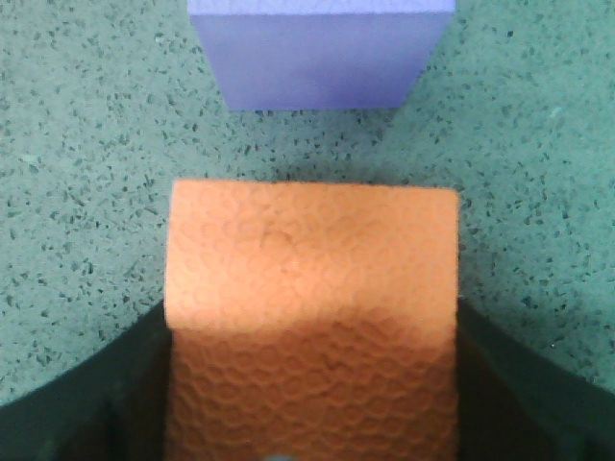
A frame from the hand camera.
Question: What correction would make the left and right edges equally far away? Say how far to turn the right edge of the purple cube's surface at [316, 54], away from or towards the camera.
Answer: turn it 2 degrees away from the camera

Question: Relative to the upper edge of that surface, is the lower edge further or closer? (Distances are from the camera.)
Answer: further

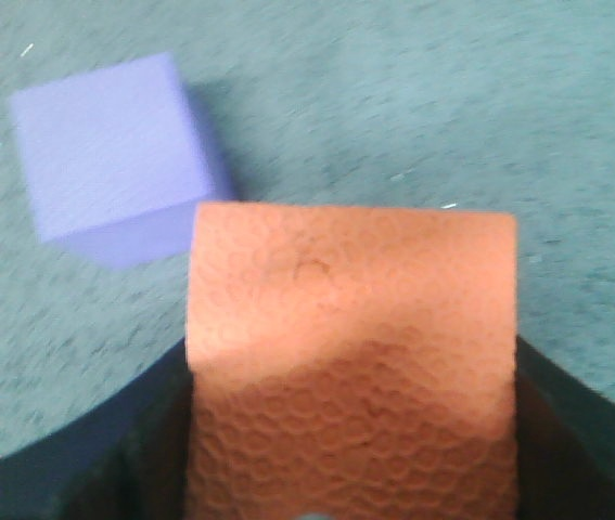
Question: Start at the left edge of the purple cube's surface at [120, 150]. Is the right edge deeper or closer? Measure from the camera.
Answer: closer

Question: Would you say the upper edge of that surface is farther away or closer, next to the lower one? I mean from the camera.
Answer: farther away

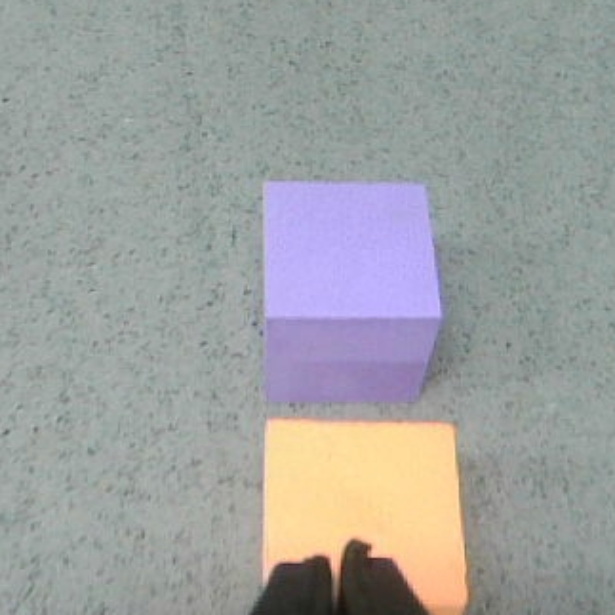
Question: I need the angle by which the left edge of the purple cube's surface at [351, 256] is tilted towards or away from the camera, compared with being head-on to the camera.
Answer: 5 degrees towards

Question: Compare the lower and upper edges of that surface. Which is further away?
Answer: upper

